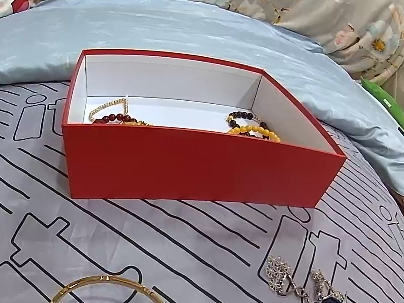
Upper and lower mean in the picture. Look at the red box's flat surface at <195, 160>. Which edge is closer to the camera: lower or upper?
the upper edge

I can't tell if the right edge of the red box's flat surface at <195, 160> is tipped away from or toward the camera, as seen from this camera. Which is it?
away from the camera

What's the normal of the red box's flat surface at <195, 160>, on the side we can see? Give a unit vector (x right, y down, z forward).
(0.22, 0.63, -0.75)

